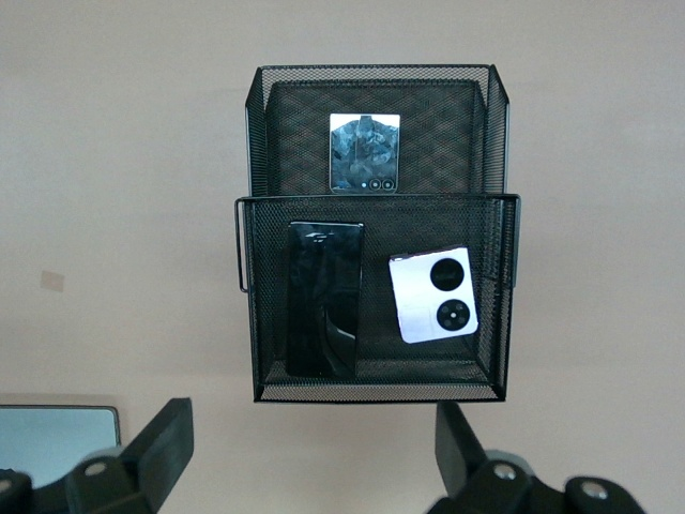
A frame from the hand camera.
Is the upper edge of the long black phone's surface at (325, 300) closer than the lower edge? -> yes
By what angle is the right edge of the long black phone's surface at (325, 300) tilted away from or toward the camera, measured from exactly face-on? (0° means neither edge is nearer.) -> 3 degrees toward the camera
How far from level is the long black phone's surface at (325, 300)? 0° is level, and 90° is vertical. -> 0 degrees
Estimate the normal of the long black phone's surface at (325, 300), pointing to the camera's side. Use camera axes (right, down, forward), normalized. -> (-0.02, 0.16, -0.99)
